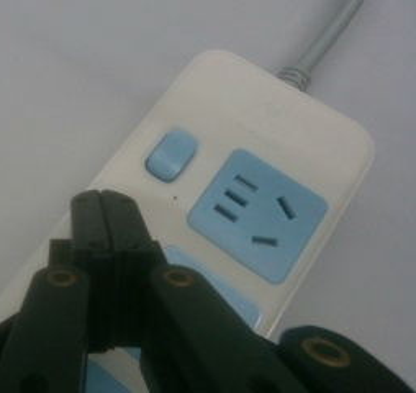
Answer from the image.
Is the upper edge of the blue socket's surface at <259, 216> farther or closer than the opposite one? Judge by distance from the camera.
Farther.

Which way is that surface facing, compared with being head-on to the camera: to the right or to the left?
Right.

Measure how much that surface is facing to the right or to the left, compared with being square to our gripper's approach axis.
4 deg left.

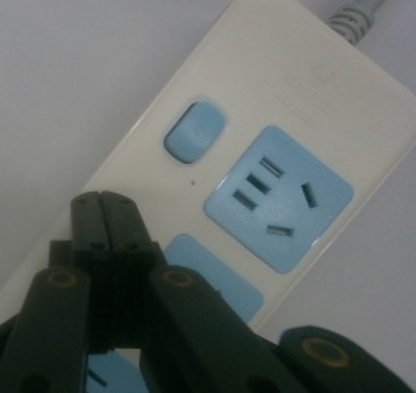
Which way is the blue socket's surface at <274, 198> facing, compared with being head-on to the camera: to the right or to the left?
Right.

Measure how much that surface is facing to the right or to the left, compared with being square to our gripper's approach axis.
3 deg left.

